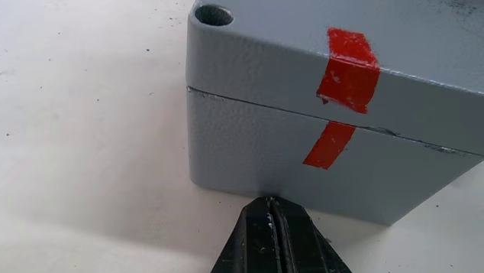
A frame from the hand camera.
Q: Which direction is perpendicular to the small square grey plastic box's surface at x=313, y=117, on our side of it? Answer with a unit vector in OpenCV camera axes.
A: x=-0.11, y=0.68, z=-0.72
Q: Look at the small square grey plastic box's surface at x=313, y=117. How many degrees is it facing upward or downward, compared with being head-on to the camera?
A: 40° downward
